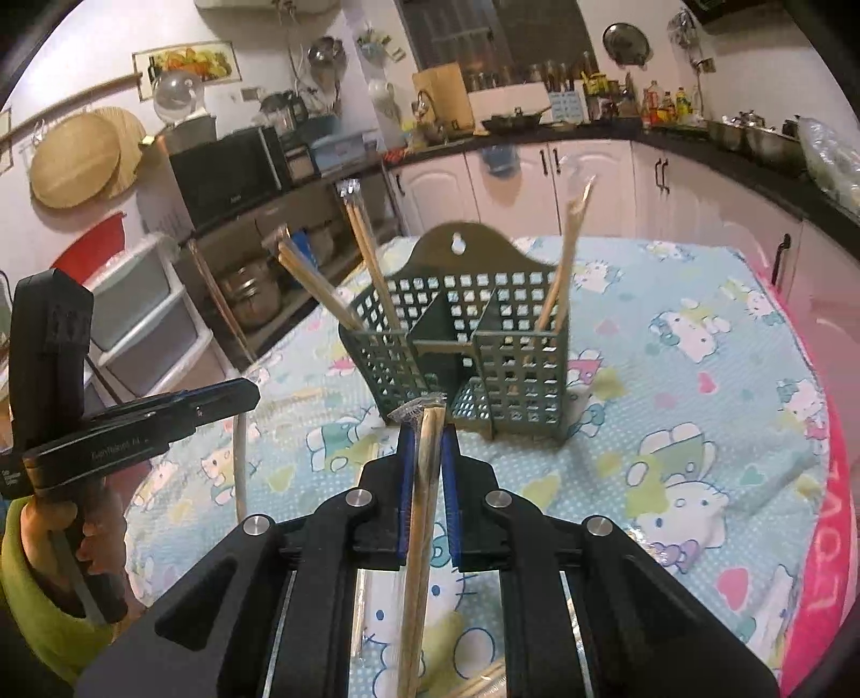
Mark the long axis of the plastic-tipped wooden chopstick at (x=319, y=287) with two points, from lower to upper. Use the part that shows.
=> (x=359, y=332) and (x=279, y=242)
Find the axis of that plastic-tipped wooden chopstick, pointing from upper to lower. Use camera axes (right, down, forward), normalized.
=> [0.47, 0.61, 0.64]
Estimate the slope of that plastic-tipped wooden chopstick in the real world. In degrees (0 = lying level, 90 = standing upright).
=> 74°.
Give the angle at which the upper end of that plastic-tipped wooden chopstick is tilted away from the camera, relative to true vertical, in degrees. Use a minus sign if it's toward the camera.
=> -1
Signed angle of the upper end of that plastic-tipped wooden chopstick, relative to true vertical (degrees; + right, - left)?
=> -16
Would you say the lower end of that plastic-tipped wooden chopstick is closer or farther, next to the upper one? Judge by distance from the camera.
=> Farther.
